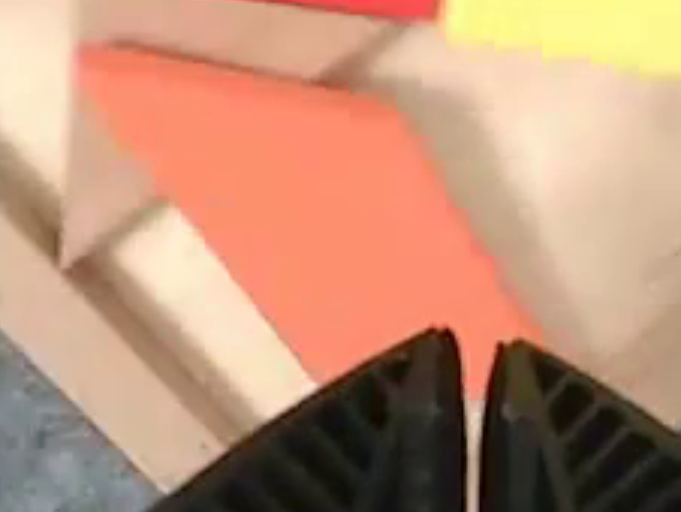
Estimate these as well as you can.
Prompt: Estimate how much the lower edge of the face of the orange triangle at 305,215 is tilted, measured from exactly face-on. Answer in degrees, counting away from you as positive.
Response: 21

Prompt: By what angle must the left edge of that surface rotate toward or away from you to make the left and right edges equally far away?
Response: turn it 4° away from me

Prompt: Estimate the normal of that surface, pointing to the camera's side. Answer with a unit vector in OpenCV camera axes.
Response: (0.09, 0.38, -0.92)

